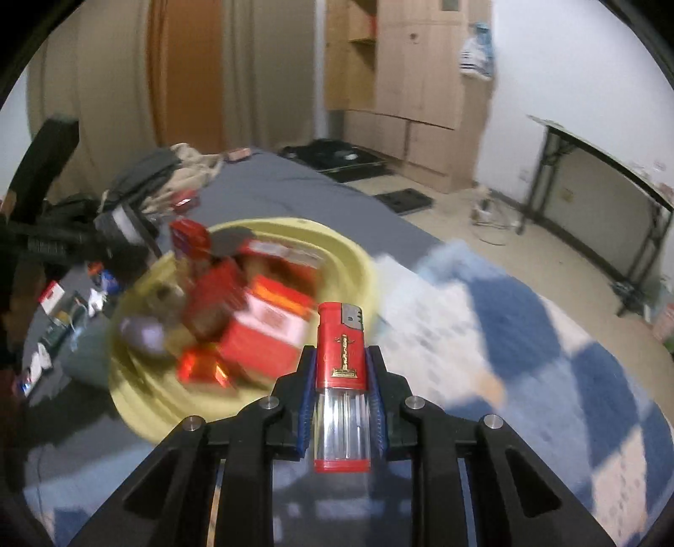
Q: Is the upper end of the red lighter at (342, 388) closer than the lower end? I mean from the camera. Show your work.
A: Ends: upper (338, 302); lower (346, 472)
Axis, lower to upper (right, down, forward): x=-0.03, y=-0.72, z=0.69
Result: No.
